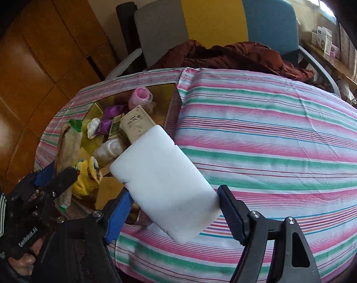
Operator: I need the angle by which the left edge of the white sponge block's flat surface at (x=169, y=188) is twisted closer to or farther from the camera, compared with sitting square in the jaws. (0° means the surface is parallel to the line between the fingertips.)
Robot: 1° closer
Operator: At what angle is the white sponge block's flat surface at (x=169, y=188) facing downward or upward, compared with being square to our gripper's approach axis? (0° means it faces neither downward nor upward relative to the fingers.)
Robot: 20° up
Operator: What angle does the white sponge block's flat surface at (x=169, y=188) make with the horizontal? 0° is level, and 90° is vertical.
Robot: 31°
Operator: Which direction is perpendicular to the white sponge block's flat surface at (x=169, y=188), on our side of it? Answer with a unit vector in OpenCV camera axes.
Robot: [0.04, -0.14, -0.99]
